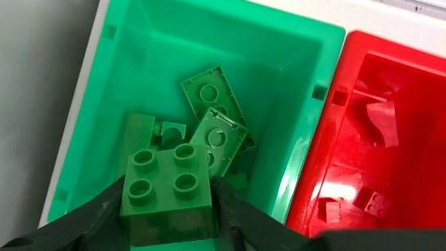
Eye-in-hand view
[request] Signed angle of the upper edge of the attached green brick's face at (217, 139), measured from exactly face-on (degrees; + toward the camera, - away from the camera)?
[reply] -5
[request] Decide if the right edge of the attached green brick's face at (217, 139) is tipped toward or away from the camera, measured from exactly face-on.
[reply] Away from the camera.
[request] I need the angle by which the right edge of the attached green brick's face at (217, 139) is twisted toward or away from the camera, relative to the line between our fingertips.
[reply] 4° away from the camera.
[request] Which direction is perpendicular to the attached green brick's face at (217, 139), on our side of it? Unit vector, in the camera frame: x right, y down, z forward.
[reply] (0.18, -0.12, -0.98)
